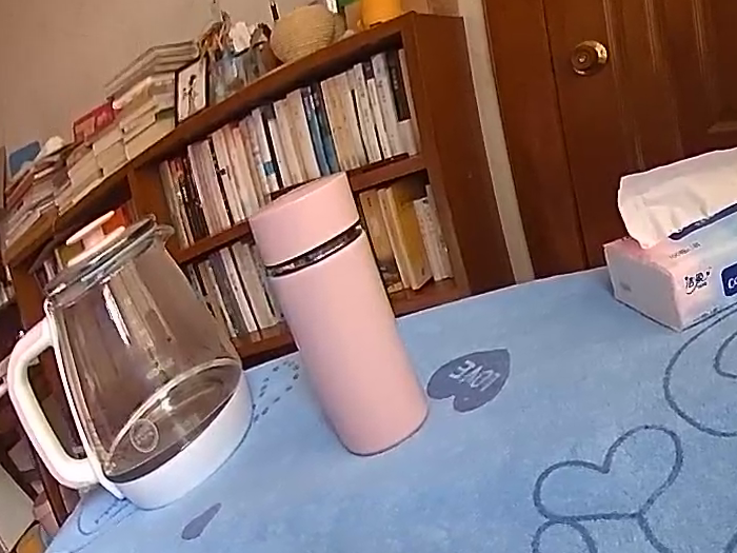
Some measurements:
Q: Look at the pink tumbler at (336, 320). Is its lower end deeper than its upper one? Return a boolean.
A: True
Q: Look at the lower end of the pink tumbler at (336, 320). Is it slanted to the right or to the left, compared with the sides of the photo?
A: Right
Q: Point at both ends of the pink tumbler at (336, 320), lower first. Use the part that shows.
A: (388, 447) and (295, 189)
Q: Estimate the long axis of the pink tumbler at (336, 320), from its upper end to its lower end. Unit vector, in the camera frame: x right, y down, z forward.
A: x=0.33, y=0.91, z=0.26
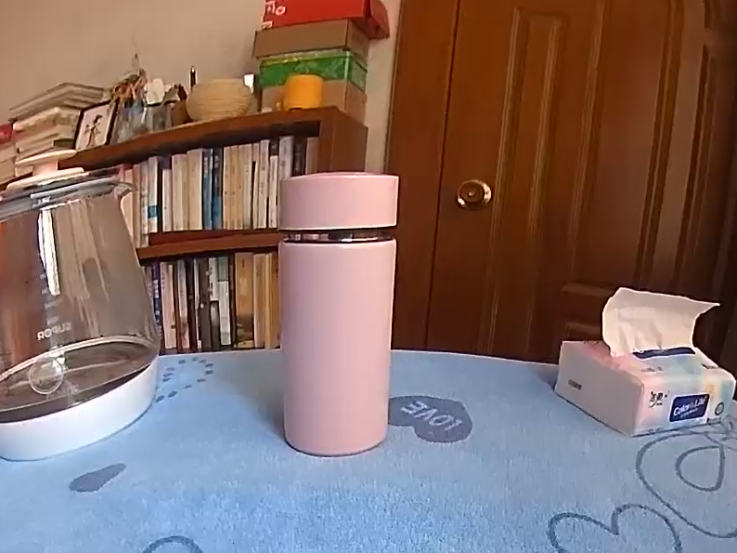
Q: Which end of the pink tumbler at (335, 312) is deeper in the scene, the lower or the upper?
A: Lower
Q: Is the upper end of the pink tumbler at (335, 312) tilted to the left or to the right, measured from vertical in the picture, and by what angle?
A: Right by 2 degrees
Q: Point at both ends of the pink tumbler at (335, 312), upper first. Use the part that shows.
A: (343, 172) and (332, 454)
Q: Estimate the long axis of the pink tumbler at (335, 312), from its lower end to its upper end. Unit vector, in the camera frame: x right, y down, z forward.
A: x=0.05, y=-0.99, z=-0.16
